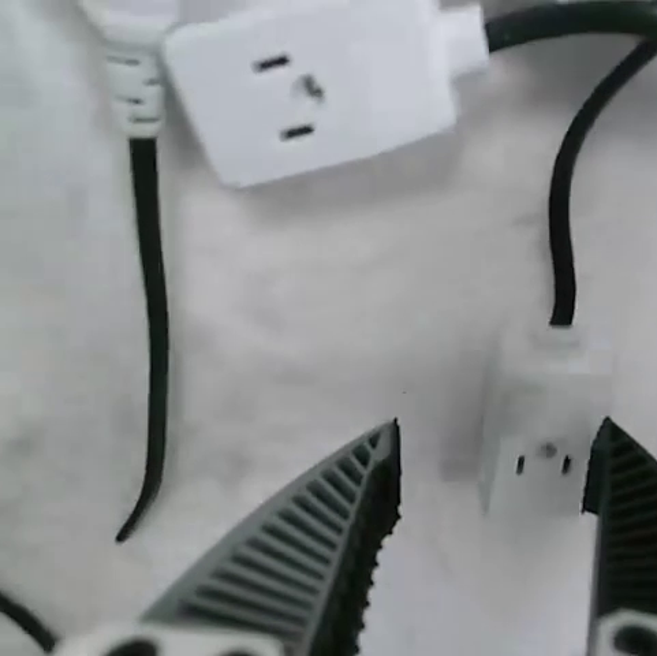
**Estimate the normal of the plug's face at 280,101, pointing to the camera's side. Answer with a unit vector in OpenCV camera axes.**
[-0.10, 0.60, -0.80]

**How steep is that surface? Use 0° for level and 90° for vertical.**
4 degrees

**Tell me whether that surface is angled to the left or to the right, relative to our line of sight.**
to the left

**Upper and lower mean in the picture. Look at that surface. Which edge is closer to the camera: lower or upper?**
the upper edge

